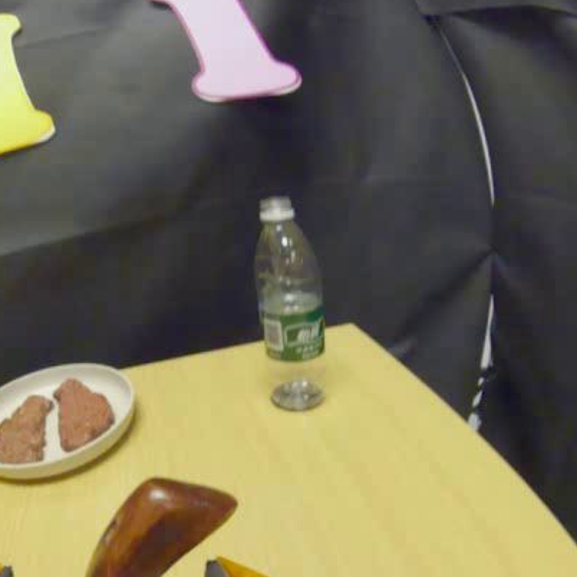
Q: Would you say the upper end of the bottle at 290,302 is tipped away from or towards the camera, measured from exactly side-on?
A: towards
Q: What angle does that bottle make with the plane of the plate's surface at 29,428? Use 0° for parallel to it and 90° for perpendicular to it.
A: 78 deg
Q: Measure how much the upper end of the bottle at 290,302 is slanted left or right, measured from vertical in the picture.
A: 6 deg left
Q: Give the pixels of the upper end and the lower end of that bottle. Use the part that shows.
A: 273,197 and 297,410
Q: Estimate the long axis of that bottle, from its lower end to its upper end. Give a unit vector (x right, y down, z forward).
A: x=-0.09, y=-0.98, z=-0.20
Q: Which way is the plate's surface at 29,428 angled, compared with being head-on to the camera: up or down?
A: up
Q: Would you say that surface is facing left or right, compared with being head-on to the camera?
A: left
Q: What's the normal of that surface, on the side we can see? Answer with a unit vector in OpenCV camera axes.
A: x=-0.10, y=-0.91, z=-0.39
